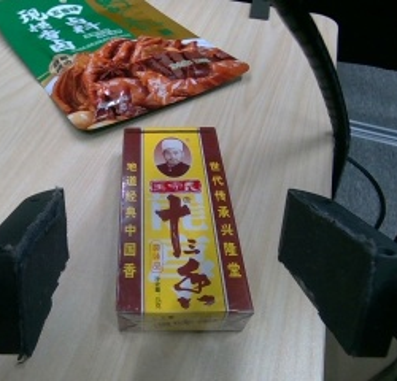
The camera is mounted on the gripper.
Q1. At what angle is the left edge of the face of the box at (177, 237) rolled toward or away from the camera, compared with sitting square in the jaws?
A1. 0 degrees.

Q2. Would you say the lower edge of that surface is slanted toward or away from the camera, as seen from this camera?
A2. Toward.

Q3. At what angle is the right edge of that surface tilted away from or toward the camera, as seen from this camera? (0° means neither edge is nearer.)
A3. Away by 6 degrees.

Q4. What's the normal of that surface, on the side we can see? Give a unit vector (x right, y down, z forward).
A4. (0.12, -0.64, -0.76)

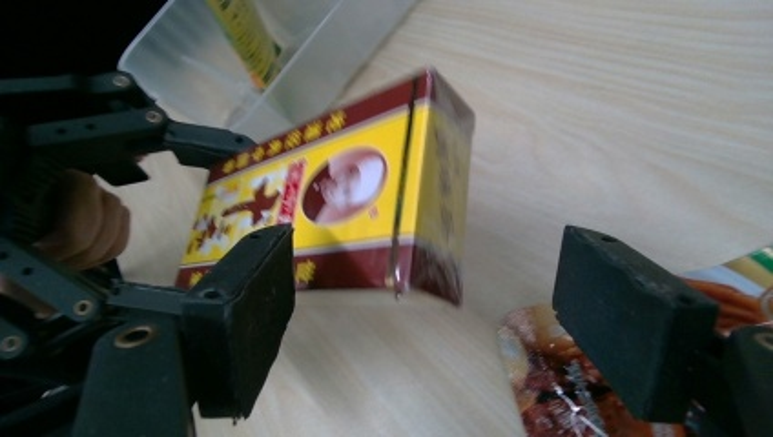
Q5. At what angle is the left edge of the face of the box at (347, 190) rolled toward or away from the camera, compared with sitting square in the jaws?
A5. Away by 39 degrees.

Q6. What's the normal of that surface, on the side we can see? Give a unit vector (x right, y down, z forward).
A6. (-0.62, -0.33, -0.71)

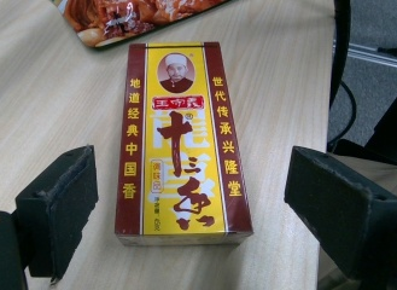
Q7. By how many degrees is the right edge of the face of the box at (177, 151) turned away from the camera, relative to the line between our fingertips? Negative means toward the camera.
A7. 0

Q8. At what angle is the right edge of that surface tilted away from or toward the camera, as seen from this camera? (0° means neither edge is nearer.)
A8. Away by 2 degrees.

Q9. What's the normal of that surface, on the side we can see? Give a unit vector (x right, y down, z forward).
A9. (0.10, -0.50, -0.86)

